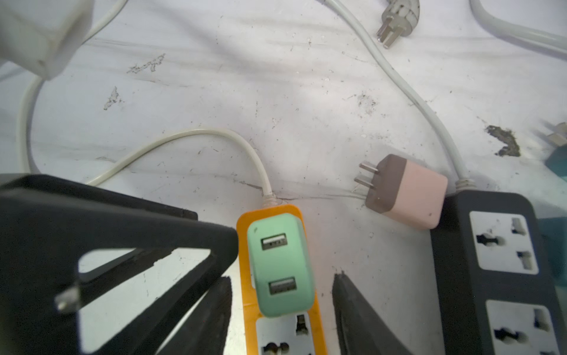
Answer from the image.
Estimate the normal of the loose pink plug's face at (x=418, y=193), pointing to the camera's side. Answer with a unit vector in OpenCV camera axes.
(-0.03, -0.26, -0.96)

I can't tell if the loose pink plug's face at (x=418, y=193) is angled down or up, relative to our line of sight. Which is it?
Up.

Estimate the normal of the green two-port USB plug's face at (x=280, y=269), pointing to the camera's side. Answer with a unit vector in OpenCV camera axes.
(-0.12, -0.26, -0.96)

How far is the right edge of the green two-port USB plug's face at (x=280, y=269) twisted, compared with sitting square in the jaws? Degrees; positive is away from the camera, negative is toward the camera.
-8

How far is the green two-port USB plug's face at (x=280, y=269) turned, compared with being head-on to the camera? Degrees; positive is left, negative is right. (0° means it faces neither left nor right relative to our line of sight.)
8

